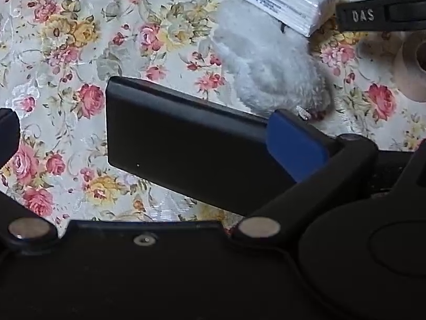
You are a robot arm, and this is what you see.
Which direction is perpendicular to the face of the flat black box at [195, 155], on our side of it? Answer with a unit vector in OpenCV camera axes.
x=-0.34, y=0.67, z=-0.66

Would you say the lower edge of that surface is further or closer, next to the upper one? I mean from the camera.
Further

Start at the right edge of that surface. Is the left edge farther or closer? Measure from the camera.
Farther

